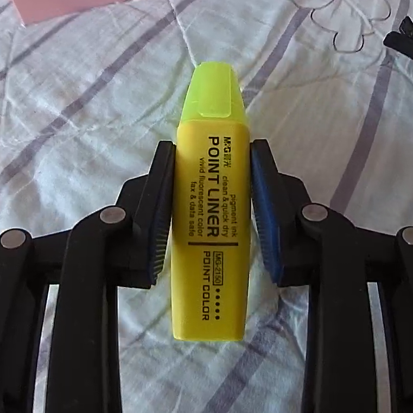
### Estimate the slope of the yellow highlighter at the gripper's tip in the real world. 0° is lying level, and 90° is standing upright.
12°.

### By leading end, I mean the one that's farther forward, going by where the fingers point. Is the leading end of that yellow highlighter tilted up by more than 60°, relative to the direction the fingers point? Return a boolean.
False

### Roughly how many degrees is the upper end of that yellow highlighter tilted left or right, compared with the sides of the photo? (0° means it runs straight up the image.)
1° right.

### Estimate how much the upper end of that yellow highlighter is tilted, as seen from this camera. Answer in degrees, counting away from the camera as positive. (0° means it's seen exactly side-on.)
8

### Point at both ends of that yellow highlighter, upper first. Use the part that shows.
(x=214, y=61) and (x=209, y=342)

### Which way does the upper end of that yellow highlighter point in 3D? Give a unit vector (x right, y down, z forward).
x=0.02, y=-0.99, z=0.11

